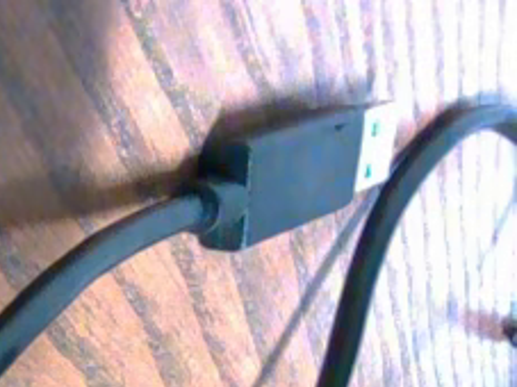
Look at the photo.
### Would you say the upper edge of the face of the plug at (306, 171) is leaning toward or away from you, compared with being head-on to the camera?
Toward.

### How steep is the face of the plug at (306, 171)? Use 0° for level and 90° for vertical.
6°.

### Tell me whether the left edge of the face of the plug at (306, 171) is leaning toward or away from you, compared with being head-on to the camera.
Toward.

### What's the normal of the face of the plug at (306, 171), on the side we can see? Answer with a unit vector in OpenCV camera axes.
(0.87, 0.19, -0.45)

